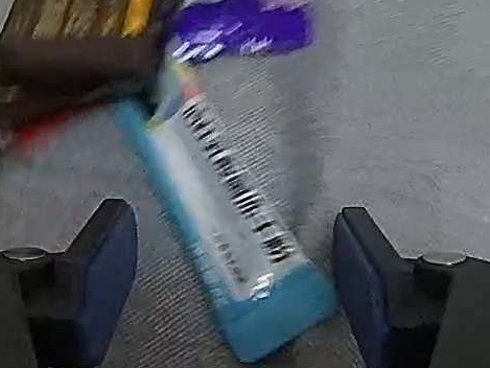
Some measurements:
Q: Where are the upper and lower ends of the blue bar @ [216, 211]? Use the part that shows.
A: [141, 77] and [294, 343]
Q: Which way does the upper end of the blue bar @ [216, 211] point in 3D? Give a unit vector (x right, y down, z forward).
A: (-0.46, -0.74, 0.49)
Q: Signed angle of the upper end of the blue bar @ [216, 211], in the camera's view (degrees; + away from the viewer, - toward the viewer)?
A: 30
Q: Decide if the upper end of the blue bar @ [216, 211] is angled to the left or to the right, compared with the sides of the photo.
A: To the left
